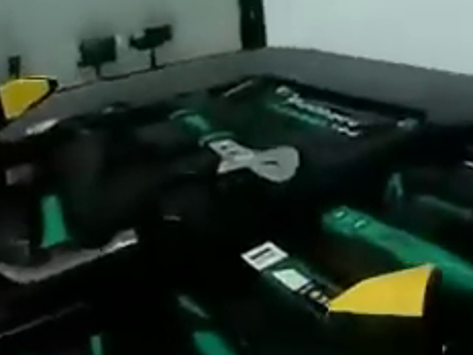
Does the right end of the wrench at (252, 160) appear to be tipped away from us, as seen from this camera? no
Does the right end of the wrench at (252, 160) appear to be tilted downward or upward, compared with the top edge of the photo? downward
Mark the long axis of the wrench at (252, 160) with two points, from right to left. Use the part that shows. (298, 167) and (207, 152)
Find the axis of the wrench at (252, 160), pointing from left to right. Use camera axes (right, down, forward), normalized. [0.72, 0.13, -0.68]
